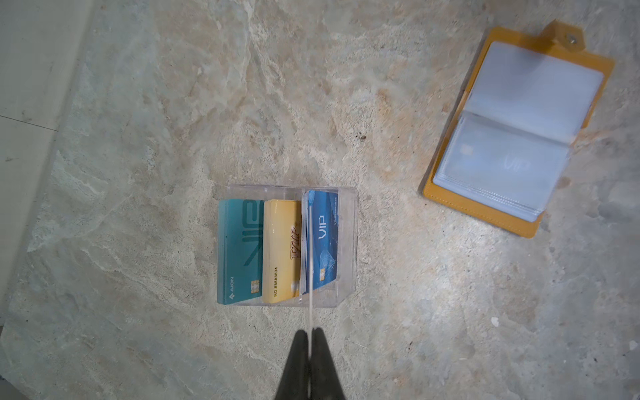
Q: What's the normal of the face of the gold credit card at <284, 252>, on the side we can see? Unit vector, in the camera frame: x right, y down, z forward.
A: [0.62, -0.01, -0.78]
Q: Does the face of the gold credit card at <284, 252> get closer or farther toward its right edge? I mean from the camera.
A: Farther.
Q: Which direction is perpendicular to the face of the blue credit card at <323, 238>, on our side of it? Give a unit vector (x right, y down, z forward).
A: [0.83, 0.02, -0.56]
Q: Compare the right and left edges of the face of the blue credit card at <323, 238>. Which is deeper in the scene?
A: The right edge.
